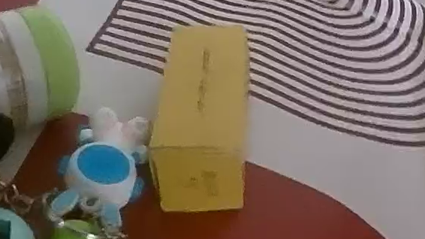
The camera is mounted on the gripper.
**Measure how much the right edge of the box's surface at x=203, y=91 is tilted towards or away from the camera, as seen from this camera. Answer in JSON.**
{"direction": "towards", "degrees": 4}

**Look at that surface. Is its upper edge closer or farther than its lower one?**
farther

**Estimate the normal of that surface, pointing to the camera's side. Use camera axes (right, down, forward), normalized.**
[-0.03, -0.72, -0.69]

